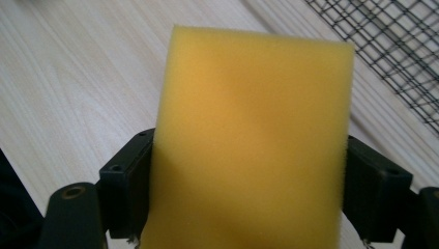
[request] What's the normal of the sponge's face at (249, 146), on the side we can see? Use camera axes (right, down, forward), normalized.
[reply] [-0.06, -0.05, -1.00]
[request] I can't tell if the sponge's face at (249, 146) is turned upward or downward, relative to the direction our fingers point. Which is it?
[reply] Up.
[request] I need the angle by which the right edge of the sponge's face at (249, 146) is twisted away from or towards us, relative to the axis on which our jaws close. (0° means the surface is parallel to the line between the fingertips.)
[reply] Towards by 4°.
